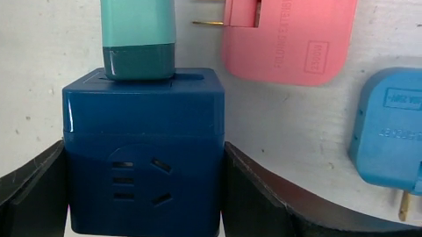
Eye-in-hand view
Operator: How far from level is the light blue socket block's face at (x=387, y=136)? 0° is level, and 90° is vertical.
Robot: 3°.
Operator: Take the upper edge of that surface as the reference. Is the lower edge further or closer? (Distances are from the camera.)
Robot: Further.
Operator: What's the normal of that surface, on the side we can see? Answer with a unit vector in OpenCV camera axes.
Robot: [-0.21, 0.26, -0.94]
